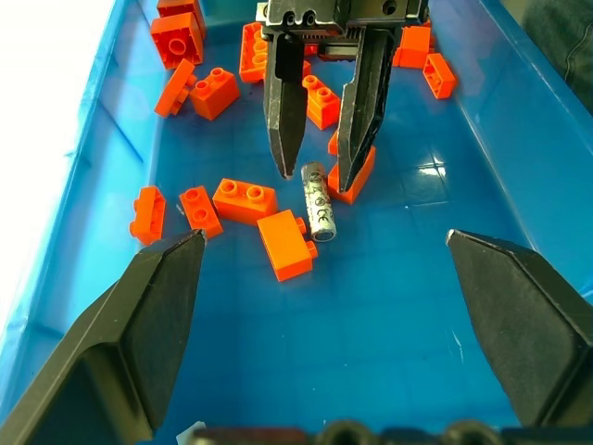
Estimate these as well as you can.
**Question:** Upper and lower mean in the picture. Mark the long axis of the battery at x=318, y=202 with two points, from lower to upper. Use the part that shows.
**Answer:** x=324, y=242 and x=311, y=162

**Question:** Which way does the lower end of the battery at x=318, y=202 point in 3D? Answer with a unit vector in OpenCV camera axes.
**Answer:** [0.10, 0.85, -0.52]

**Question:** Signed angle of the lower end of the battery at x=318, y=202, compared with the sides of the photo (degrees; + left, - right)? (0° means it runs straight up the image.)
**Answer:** -9

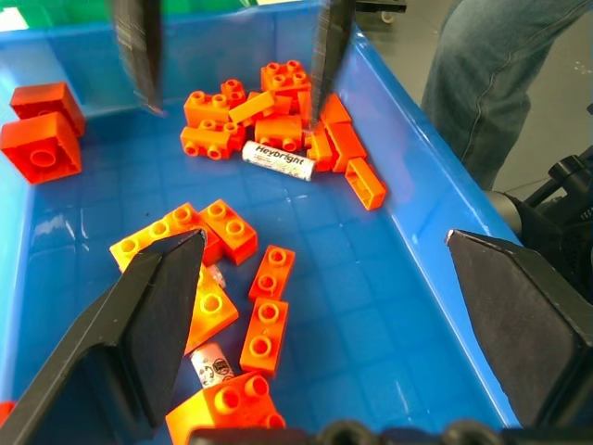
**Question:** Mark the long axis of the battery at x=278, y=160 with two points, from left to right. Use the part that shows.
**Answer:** x=243, y=149 and x=313, y=172

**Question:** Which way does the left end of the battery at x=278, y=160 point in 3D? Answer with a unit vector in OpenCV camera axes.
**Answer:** [-0.92, -0.33, 0.20]

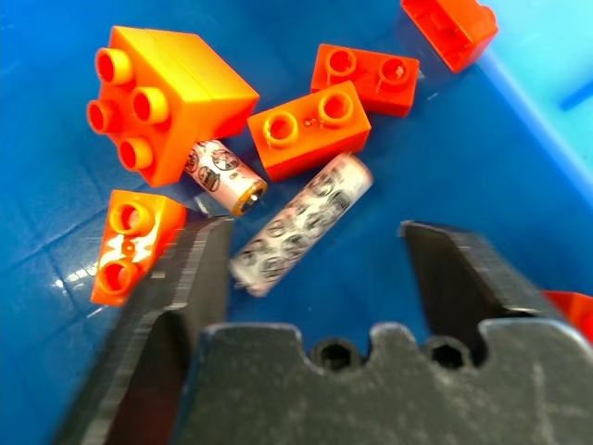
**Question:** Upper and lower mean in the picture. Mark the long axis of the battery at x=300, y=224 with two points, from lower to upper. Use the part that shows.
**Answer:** x=242, y=288 and x=359, y=160

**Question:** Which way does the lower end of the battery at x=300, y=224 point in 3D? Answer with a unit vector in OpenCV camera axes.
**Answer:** [-0.67, 0.74, -0.07]

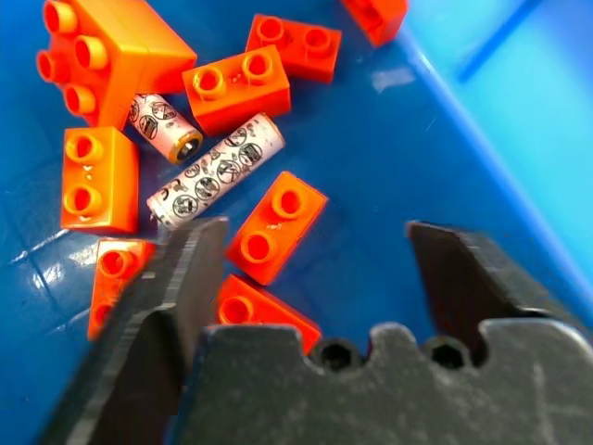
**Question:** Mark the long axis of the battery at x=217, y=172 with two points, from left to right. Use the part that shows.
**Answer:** x=157, y=219 and x=276, y=126

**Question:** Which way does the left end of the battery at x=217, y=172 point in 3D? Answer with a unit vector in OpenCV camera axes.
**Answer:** [-0.76, 0.63, -0.13]

